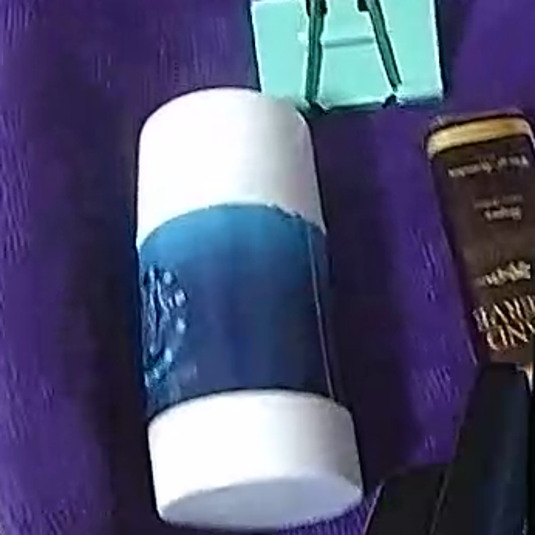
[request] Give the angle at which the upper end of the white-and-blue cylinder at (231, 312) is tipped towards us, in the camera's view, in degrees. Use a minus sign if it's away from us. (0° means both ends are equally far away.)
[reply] -27
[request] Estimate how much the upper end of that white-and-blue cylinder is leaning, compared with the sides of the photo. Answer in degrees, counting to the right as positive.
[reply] -5
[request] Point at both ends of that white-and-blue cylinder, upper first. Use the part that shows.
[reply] (217, 88) and (259, 533)
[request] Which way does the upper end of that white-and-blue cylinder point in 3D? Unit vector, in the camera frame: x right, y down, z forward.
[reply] (-0.09, -0.88, 0.47)
